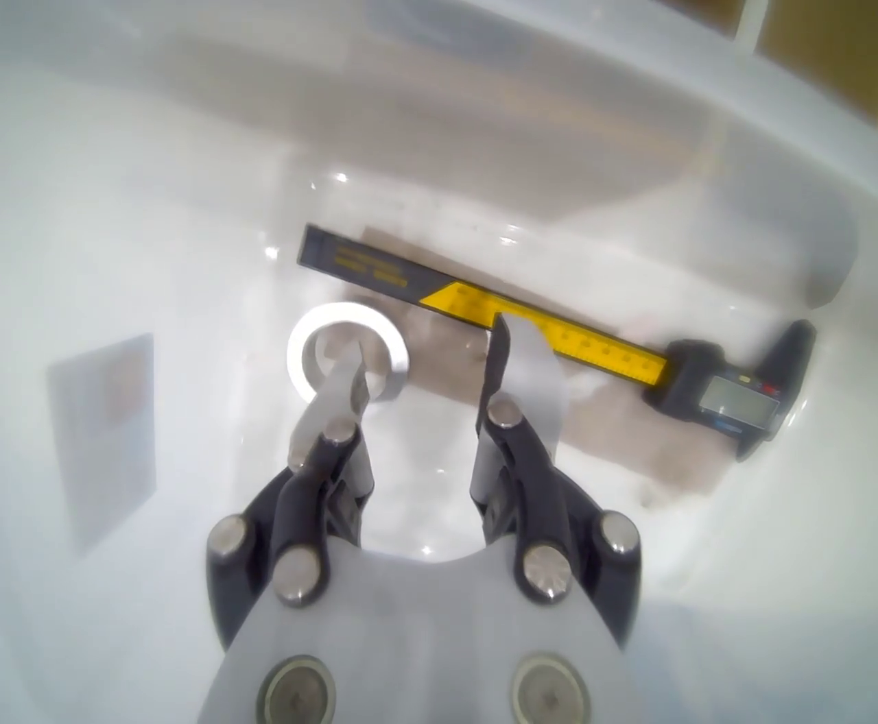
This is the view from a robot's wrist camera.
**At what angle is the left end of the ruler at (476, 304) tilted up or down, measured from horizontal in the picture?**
up by 19 degrees

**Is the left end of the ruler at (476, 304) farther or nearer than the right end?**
nearer

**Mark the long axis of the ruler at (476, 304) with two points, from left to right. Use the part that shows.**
(301, 244) and (663, 369)

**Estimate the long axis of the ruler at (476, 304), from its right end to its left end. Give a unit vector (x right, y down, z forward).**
[-0.95, -0.31, -0.11]

